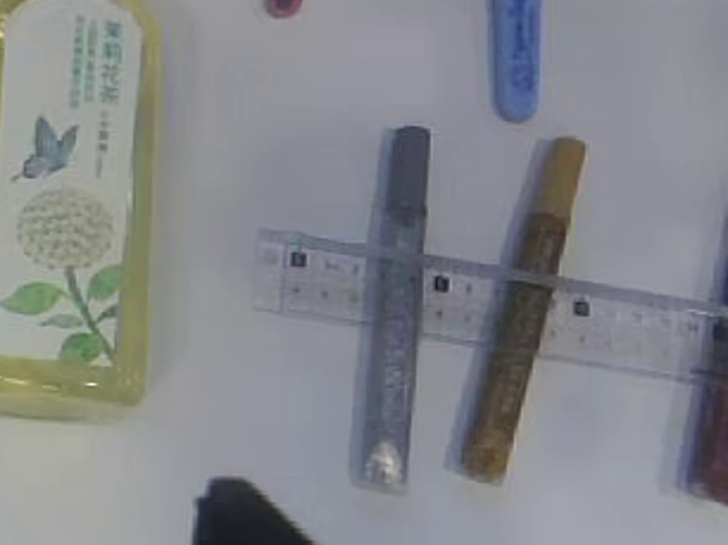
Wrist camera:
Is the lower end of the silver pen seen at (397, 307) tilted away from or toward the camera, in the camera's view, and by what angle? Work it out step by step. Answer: Ends: lower (383, 488); upper (411, 127)
Axis, upper to lower (right, down, forward): [-0.08, 0.95, -0.31]
Result: Toward the camera by 17°.
